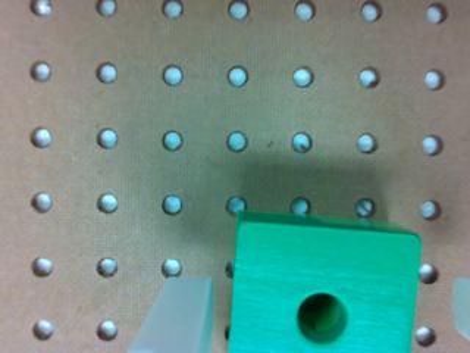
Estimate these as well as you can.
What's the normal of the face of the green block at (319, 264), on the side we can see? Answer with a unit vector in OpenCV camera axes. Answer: (0.01, 0.03, -1.00)
